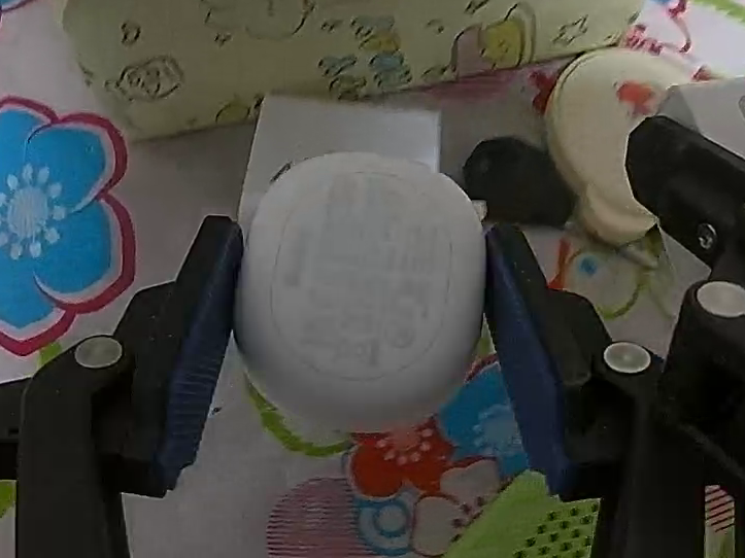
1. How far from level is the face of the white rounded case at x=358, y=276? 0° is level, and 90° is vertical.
3°
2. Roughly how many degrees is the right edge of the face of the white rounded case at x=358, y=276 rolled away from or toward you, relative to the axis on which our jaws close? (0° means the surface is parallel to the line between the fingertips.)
2° toward
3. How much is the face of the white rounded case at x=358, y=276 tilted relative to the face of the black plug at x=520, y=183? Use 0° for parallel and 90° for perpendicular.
4°
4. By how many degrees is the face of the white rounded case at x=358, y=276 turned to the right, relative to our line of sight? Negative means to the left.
-1
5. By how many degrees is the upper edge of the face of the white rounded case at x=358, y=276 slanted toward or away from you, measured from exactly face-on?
18° away
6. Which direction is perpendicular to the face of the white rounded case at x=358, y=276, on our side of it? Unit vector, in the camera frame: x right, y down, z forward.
(0.00, -0.31, -0.95)
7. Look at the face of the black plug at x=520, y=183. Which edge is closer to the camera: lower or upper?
lower
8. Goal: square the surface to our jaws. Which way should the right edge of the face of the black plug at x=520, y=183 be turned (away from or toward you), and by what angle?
turn it 1° toward me
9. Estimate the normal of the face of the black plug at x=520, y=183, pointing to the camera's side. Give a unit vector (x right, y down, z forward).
(0.05, -0.26, -0.96)
